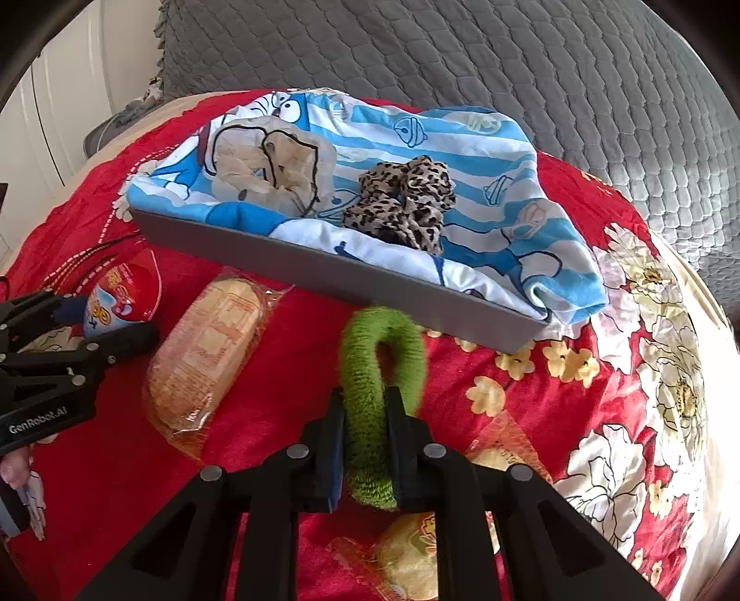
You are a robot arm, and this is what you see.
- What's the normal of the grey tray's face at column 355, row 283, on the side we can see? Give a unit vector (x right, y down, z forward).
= x=-0.30, y=0.76, z=-0.58
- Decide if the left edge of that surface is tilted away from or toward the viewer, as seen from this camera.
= Away
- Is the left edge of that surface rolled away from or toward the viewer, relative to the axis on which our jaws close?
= Away
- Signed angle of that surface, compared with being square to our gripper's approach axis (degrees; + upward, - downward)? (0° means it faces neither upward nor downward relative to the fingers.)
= -43
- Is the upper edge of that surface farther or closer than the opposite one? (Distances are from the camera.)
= Closer
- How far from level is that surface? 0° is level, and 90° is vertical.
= 88 deg
